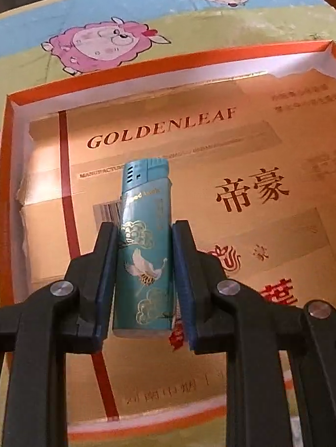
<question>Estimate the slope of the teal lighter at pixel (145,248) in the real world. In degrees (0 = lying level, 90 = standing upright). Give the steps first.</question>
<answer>Ends: lower (144,337); upper (145,158)
Axis, upper to lower (right, down, forward): x=0.03, y=0.93, z=-0.37
Up: x=-0.01, y=-0.42, z=-0.91
Result: 3 degrees</answer>
